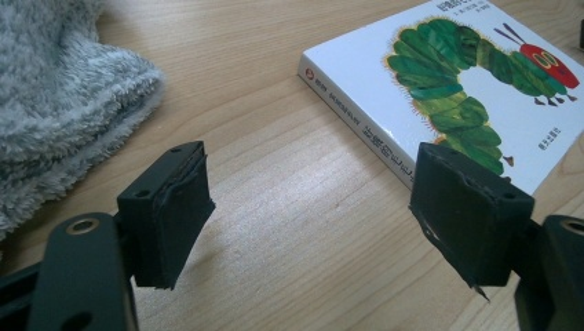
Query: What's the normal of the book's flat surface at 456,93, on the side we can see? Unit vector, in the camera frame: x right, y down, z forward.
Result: x=0.18, y=-0.50, z=-0.85
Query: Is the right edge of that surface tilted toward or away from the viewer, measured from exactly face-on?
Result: away from the viewer
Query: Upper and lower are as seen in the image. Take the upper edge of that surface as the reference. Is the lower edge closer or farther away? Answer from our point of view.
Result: closer
